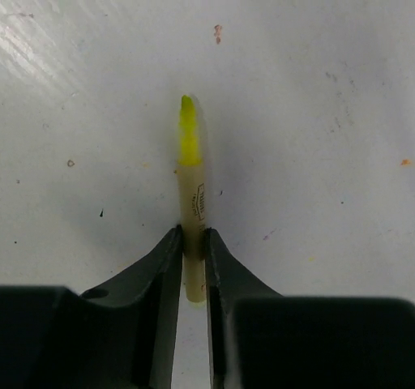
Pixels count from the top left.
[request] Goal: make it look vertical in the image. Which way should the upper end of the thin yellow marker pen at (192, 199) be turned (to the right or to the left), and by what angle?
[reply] turn it 2 degrees right
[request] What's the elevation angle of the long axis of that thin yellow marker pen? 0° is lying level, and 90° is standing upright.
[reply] 4 degrees
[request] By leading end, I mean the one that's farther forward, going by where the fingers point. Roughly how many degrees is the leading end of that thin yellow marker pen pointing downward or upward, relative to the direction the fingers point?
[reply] 64 degrees up
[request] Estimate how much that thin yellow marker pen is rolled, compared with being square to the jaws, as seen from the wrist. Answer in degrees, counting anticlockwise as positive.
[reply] 1
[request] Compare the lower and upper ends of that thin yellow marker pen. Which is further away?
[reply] lower
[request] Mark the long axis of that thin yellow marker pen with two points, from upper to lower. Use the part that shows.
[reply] (188, 95) and (196, 302)
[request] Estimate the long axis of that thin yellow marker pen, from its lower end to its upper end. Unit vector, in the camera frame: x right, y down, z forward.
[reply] [-0.01, -0.91, -0.41]
